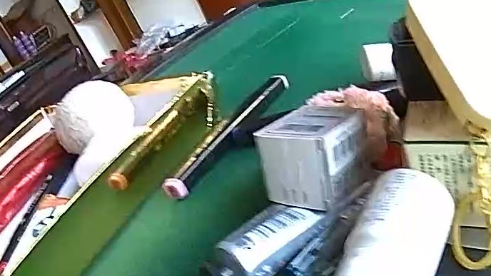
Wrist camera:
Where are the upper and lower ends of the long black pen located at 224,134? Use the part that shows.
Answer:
282,74 and 168,196
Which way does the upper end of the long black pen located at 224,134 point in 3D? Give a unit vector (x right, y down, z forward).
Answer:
[0.49, -0.57, 0.66]
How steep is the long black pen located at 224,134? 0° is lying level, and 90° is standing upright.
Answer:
1 degree.
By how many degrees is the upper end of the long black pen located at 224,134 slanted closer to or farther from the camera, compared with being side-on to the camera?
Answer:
Farther by 42 degrees.
